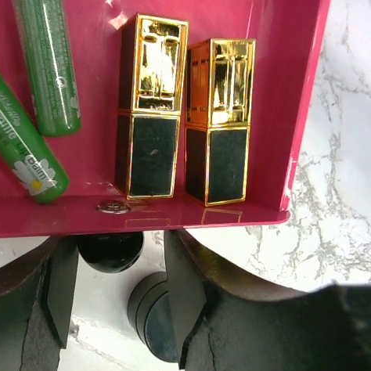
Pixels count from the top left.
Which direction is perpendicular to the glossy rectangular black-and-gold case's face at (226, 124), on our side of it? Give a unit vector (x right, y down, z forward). [0.38, 0.23, -0.89]
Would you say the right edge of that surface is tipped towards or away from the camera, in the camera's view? Away
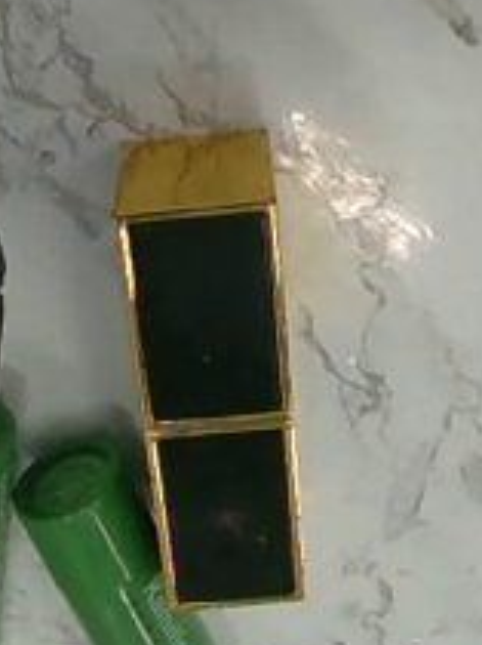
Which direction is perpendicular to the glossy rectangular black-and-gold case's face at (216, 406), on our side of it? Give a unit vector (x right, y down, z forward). [0.02, 0.54, -0.84]
